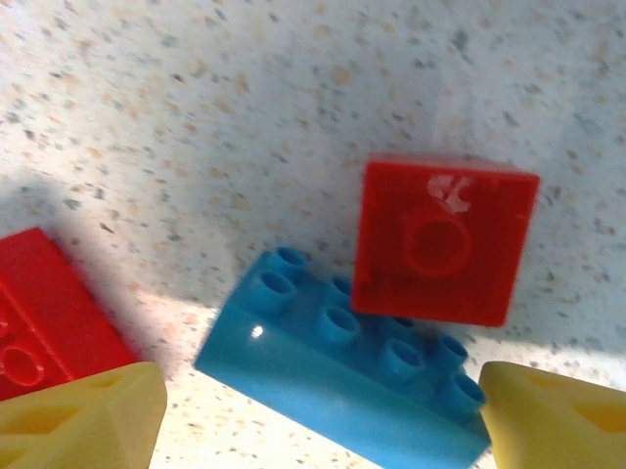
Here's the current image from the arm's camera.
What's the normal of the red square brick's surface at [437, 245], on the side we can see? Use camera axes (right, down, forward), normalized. (-0.24, 0.30, -0.92)
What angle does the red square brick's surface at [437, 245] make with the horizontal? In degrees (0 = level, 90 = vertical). 6°
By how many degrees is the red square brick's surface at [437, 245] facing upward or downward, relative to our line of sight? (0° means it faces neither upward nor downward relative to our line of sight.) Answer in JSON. {"direction": "down", "degrees": 19}
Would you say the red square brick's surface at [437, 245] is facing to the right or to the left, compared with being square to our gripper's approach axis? left
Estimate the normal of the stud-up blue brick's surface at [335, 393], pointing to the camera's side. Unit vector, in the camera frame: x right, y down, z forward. (-0.13, 0.27, -0.96)
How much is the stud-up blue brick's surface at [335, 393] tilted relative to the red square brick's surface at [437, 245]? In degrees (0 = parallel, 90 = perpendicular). 7°
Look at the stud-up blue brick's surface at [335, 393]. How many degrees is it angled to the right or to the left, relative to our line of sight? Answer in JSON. {"direction": "left", "degrees": 6}
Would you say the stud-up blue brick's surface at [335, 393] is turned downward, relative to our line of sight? yes
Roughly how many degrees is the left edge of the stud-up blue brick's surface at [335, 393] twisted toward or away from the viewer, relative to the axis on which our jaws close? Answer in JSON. {"direction": "away", "degrees": 7}
